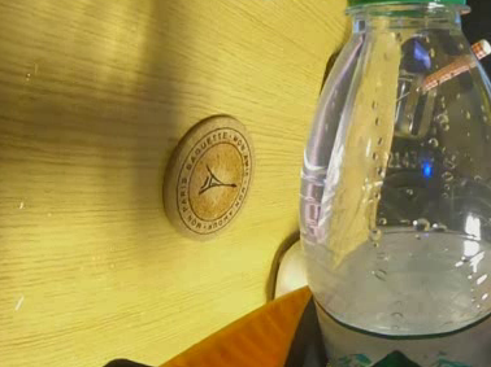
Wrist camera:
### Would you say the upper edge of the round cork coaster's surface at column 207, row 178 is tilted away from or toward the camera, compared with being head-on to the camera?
toward

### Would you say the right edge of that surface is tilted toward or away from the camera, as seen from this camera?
away

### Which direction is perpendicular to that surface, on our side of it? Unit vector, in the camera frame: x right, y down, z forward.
[0.81, 0.20, -0.56]

